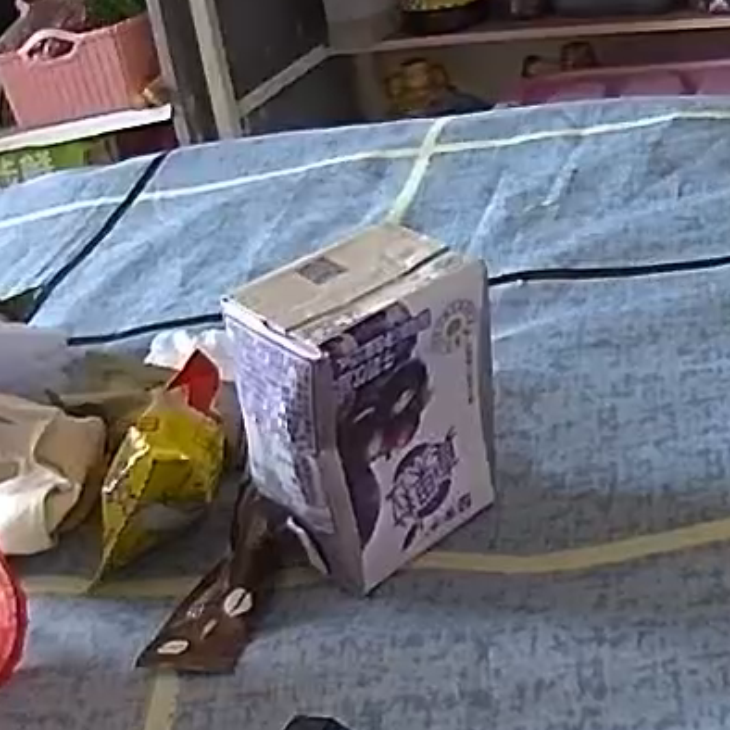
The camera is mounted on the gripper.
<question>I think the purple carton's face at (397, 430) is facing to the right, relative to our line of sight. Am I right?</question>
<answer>Yep</answer>
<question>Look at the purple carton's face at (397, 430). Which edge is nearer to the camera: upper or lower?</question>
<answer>Upper</answer>
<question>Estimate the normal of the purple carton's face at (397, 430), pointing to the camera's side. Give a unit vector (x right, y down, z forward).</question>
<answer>x=0.60, y=0.35, z=-0.72</answer>
